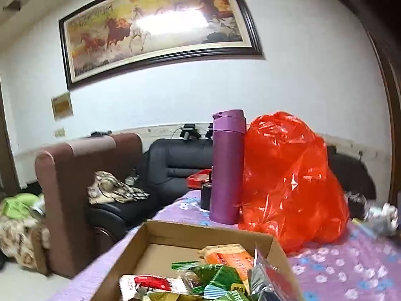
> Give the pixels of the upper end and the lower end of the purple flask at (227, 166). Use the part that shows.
(227, 108) and (222, 224)
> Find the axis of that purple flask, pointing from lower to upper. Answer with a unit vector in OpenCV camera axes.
[0.05, -1.00, 0.07]
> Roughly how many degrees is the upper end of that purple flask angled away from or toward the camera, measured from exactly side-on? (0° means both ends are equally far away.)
1° away
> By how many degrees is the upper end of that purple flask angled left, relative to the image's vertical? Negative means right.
-2
